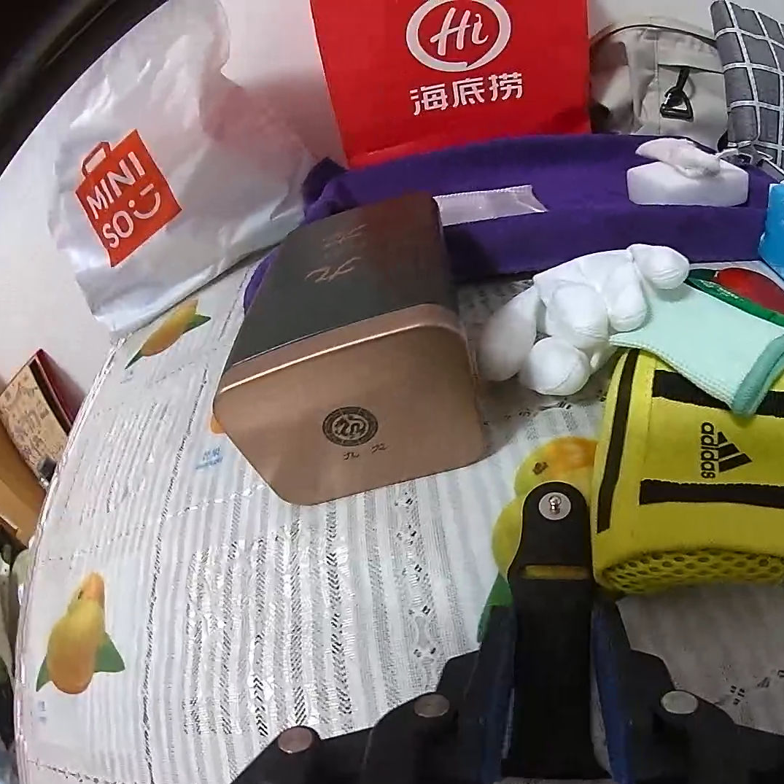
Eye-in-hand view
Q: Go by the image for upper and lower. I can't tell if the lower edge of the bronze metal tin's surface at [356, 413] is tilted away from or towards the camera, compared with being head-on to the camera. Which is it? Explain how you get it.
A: Normal (right, down, forward): (0.03, 0.63, -0.77)
Result: away from the camera
